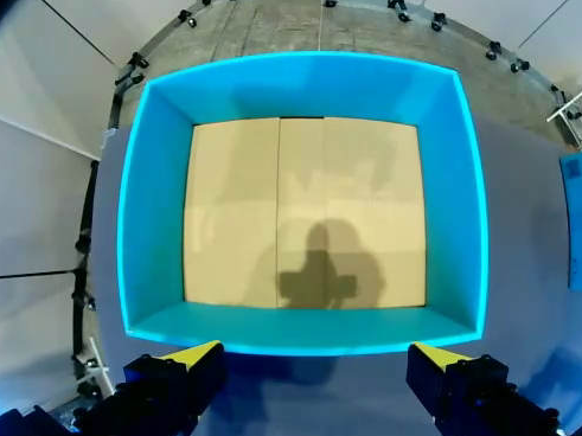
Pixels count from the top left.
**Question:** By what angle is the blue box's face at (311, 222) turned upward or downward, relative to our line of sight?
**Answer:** Up by 6°.

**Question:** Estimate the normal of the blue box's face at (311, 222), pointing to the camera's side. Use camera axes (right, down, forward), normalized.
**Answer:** x=-0.10, y=-0.13, z=-0.99

